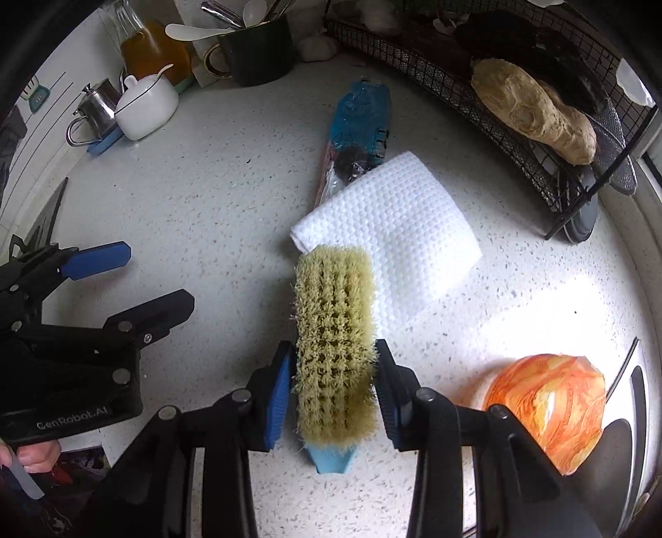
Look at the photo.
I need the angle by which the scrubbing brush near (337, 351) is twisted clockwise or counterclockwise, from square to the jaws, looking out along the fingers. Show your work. Ends: upper (337, 246); lower (337, 455)
Axis, lower to upper (right, down, forward): [0.00, -0.95, 0.32]
Fingers: [0.01, -0.21, 0.98]
Result: 0°
